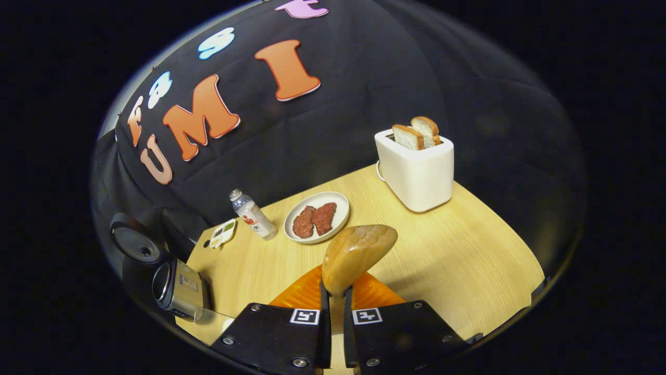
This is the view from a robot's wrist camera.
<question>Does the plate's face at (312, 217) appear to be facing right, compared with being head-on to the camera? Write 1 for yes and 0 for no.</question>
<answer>0</answer>
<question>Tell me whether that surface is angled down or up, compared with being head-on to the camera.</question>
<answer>Up</answer>
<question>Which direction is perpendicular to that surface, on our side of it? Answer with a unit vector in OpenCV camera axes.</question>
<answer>(-0.36, -0.77, -0.53)</answer>
